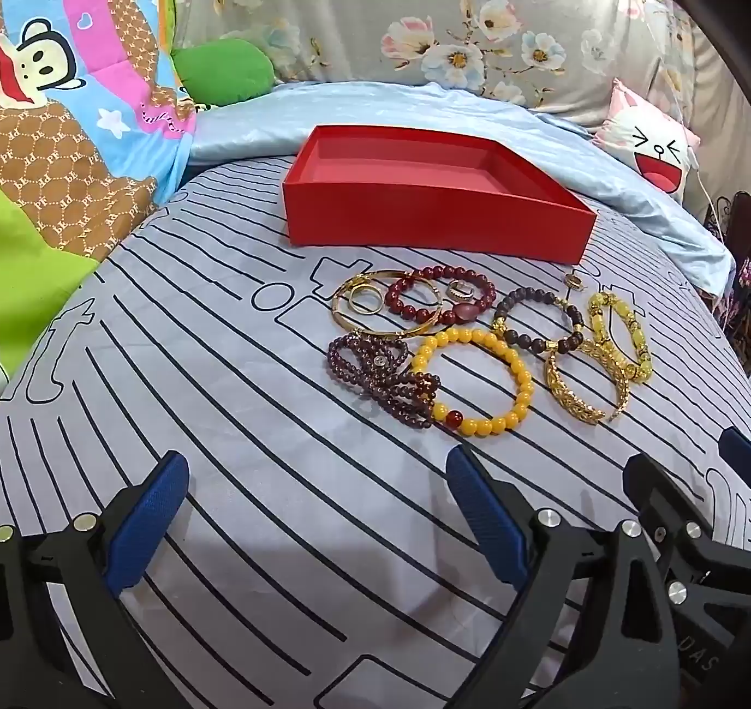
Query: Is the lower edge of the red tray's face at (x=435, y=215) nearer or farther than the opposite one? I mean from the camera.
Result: Farther
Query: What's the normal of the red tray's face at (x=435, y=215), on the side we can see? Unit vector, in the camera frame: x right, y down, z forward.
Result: (0.02, 0.77, -0.64)
